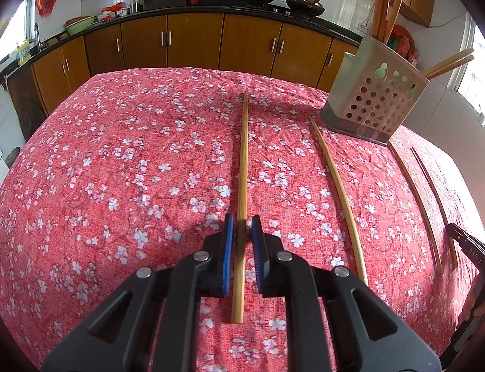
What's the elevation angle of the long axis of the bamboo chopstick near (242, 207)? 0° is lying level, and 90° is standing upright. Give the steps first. Ends: upper (246, 89); lower (237, 323)
Axis, lower to upper (right, down, forward): (0.03, -0.81, 0.58)
Up: (0.15, -0.57, -0.81)
Result: 0°
